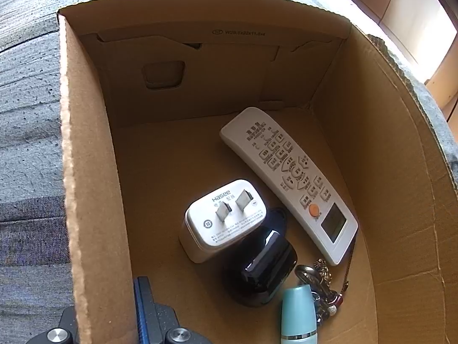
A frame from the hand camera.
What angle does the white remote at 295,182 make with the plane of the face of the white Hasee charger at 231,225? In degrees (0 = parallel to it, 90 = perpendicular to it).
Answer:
5 degrees.
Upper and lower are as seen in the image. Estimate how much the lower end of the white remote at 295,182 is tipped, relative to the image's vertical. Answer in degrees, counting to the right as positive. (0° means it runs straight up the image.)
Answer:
39
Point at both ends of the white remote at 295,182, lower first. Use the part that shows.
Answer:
347,256 and 233,116
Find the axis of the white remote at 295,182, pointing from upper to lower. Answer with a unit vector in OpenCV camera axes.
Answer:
(0.69, 0.72, -0.07)
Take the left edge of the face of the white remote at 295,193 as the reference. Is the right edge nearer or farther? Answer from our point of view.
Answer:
Farther.
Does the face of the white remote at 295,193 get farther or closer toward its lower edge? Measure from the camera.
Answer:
Closer.
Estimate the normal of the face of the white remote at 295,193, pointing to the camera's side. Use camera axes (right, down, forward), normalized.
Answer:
(0.33, -0.40, -0.86)
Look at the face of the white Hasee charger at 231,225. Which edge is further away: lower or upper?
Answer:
Upper.
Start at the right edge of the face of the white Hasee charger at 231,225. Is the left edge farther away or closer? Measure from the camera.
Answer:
Closer.
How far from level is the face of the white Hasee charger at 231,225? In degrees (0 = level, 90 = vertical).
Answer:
1 degree.
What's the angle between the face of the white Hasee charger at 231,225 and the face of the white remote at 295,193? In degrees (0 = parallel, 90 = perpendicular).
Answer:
5 degrees.
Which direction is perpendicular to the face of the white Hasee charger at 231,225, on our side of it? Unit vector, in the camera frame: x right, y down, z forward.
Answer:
(0.25, -0.45, -0.86)
